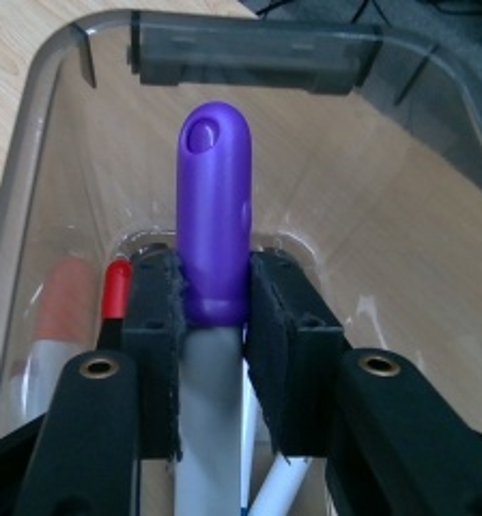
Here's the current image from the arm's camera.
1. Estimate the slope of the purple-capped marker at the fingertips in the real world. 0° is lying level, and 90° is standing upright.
23°
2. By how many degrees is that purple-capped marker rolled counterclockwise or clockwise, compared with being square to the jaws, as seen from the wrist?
0°
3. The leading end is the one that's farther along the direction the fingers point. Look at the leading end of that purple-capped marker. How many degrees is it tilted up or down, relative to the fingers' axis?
69° up
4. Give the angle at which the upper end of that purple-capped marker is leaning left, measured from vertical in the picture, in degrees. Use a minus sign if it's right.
0
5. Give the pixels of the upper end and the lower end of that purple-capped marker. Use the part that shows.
<214, 102> and <213, 325>
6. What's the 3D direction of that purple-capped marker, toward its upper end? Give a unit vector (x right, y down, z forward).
[0.00, -1.00, 0.06]
